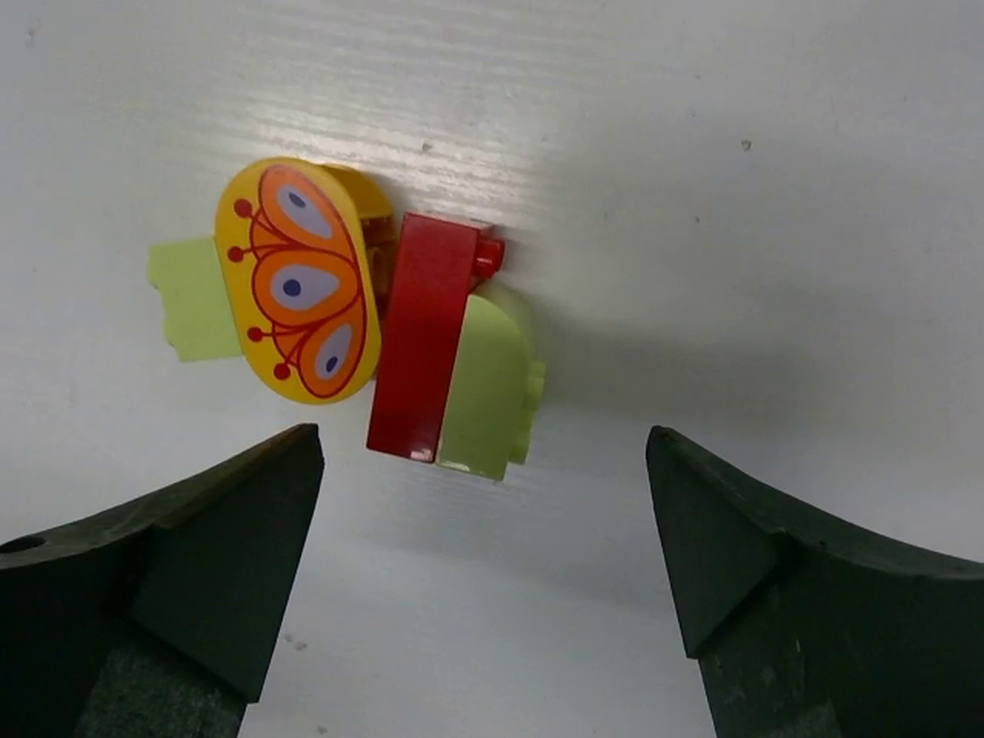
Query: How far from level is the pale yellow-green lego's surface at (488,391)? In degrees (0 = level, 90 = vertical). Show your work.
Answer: Normal (right, down, forward): [-0.11, 0.27, -0.96]
Up: [-0.12, 0.27, -0.96]
Result: 1 deg
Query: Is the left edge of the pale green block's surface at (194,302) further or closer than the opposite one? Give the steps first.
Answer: Normal (right, down, forward): [-0.13, 0.27, -0.95]
Result: further
